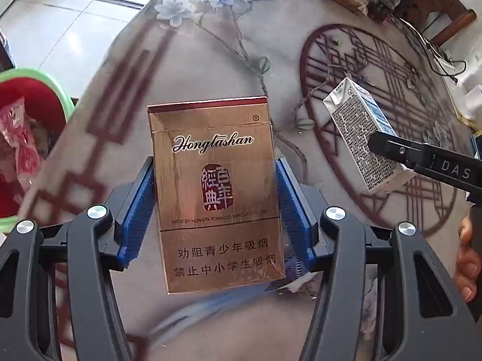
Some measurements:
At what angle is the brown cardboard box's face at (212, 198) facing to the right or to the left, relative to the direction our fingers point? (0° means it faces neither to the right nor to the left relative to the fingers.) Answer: 8° right
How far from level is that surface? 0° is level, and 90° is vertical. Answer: 20°
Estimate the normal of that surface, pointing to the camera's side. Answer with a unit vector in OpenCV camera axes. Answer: (0.22, 0.07, -0.97)
